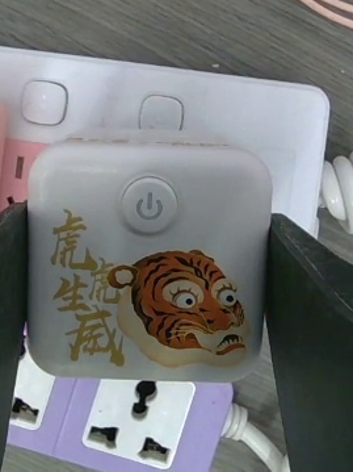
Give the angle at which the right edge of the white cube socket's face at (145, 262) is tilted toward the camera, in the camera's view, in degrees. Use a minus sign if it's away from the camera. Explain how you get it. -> Normal (right, down, forward): (0.00, 0.23, -0.97)
Result: 3
